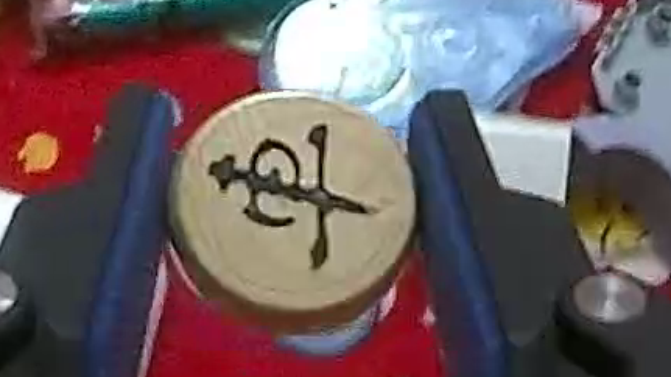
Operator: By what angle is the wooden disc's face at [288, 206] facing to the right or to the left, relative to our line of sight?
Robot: right by 1 degree
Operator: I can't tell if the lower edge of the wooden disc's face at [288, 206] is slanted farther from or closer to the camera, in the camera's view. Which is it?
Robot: closer
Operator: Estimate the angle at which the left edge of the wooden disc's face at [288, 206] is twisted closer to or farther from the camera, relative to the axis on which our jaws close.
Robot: farther by 1 degree
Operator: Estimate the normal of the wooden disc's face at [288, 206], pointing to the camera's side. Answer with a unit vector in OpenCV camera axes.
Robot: [0.05, -0.22, -0.97]
